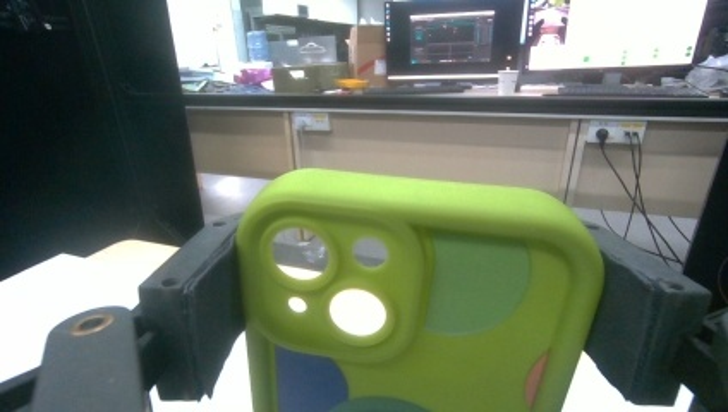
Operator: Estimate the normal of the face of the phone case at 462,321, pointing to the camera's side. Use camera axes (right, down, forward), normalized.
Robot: (-0.11, 0.26, -0.96)
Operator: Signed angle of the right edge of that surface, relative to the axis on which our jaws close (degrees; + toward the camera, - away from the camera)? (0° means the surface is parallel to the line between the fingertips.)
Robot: 6
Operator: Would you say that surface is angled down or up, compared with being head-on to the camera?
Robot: down
